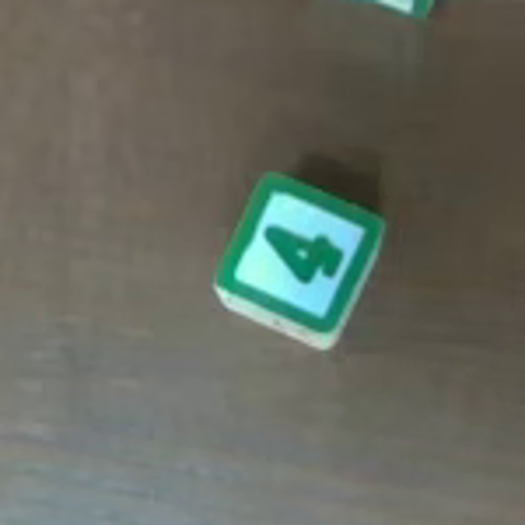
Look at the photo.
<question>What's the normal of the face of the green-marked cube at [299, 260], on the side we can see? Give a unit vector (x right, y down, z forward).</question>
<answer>x=-0.05, y=-0.18, z=-0.98</answer>
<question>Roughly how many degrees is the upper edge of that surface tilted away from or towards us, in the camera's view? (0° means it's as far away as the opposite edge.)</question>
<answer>10° away from us</answer>
